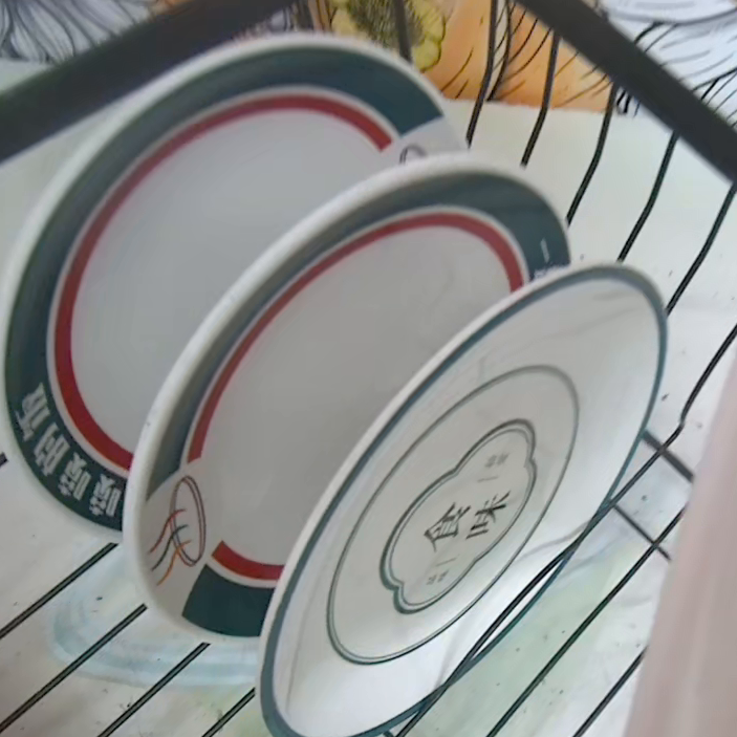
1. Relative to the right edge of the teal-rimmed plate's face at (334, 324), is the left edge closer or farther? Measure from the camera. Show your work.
Normal (right, down, forward): [0.54, 0.55, -0.63]
Result: closer
